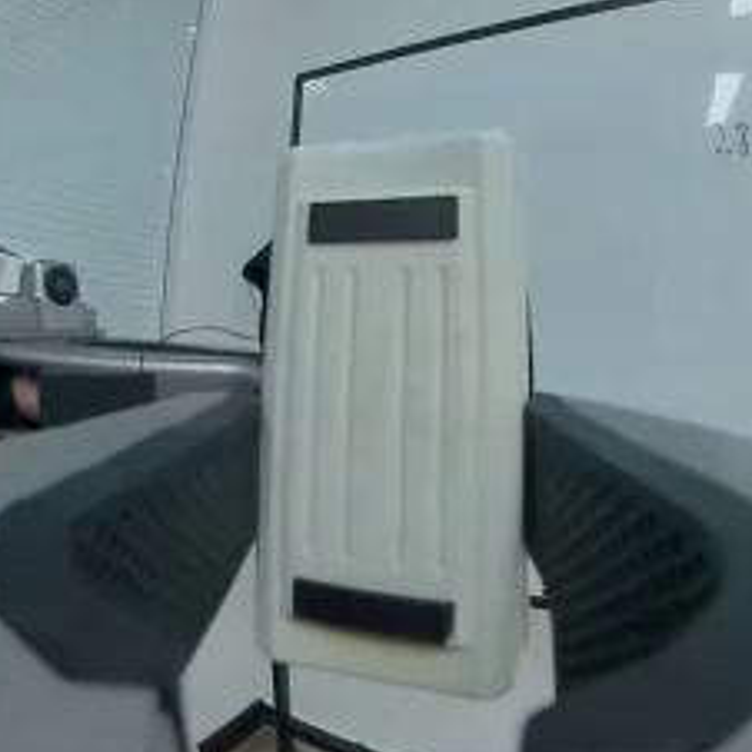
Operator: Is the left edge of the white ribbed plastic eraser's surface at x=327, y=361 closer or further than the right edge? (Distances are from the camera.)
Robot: further
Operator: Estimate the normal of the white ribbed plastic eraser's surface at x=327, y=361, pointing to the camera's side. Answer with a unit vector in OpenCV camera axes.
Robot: (-0.37, 0.10, -0.92)
